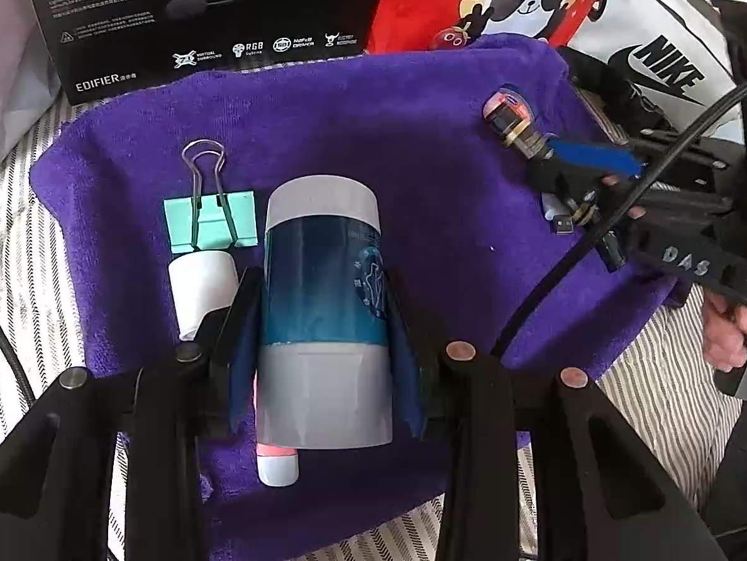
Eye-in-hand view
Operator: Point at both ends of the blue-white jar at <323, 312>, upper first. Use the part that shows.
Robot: <318, 175> and <328, 448>
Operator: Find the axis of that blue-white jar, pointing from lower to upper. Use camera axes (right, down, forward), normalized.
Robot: [-0.08, -0.97, 0.21]
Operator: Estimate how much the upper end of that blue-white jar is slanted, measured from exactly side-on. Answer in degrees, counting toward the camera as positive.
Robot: -9
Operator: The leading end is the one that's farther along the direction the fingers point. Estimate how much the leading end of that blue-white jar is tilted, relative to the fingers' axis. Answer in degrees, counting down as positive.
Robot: -47
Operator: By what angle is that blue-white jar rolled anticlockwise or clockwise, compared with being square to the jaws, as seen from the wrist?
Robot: anticlockwise by 3 degrees
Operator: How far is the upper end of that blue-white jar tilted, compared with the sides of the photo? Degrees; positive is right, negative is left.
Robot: -2
